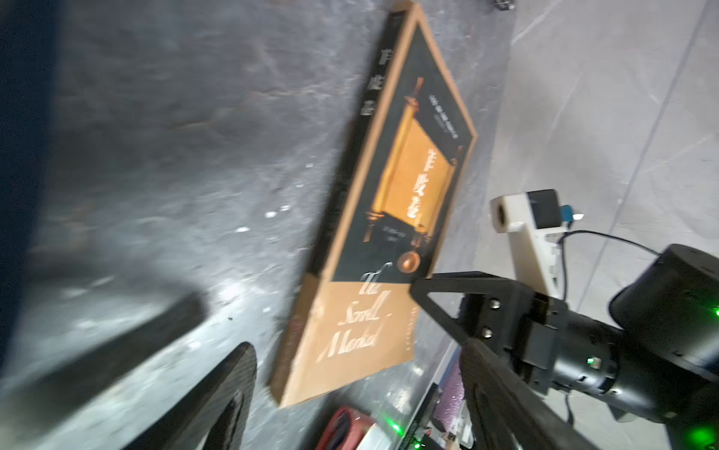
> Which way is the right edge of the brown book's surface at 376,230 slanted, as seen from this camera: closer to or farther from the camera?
farther from the camera
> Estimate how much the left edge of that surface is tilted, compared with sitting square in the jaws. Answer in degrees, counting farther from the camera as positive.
-48
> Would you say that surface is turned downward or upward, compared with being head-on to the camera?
downward
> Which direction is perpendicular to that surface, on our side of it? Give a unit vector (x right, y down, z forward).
[0.76, 0.26, -0.60]
